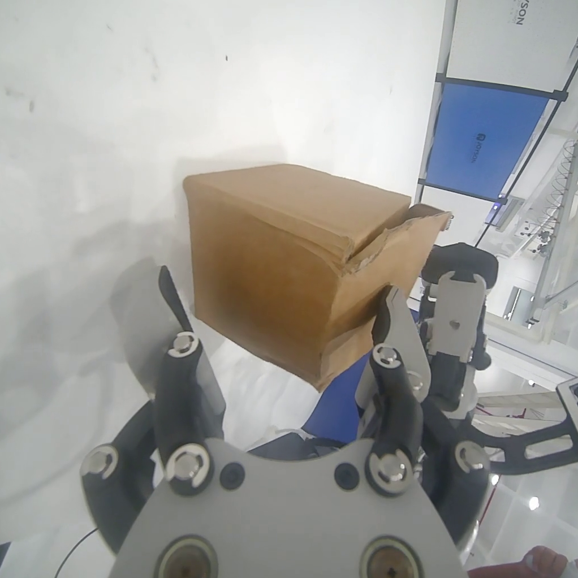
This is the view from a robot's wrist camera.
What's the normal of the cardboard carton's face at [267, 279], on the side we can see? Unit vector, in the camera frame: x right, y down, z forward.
[-0.52, 0.37, -0.76]

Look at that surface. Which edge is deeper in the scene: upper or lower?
the lower edge

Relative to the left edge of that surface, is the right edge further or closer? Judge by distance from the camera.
closer

